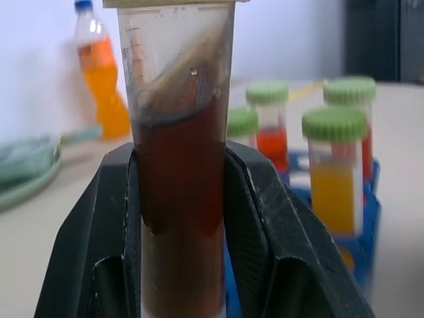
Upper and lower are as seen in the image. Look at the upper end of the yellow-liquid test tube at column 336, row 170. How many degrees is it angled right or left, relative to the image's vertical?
3 degrees left
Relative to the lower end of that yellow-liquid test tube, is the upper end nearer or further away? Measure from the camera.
nearer
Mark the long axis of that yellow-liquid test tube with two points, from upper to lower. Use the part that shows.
column 333, row 107 and column 339, row 236
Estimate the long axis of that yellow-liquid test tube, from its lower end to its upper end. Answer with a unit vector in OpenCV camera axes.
[-0.15, -0.89, -0.43]
